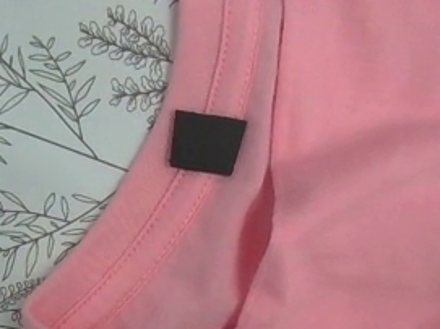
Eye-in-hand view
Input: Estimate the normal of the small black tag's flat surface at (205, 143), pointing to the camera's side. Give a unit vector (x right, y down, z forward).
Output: [0.18, -0.06, -0.98]
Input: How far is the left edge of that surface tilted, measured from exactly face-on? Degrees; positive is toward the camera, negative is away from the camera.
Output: 9
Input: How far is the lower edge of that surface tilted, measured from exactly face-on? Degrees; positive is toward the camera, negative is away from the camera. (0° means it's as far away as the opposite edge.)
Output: 5
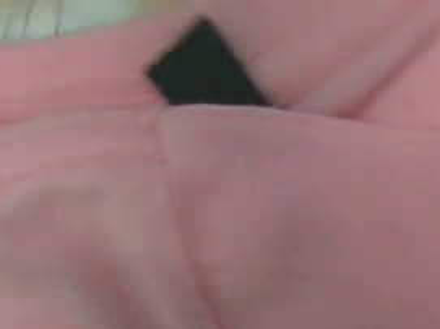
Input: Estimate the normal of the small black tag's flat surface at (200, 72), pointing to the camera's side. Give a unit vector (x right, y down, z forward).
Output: [-0.30, 0.07, -0.95]
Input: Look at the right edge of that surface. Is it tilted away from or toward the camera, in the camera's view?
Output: toward the camera
